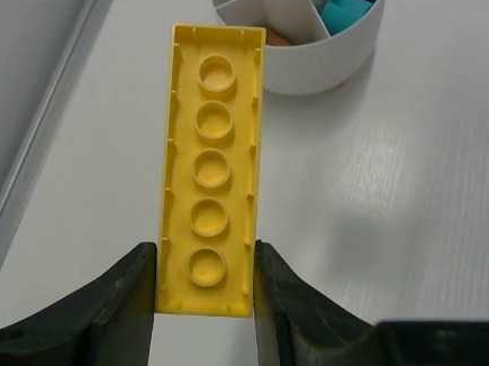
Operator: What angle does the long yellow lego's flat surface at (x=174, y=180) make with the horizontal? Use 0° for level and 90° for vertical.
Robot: 20°
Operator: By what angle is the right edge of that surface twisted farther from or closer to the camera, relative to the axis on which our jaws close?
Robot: farther by 2°
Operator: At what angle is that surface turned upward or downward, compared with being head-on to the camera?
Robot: up by 8°
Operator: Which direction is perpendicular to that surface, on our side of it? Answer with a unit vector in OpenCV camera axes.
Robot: (0.09, -0.14, -0.99)
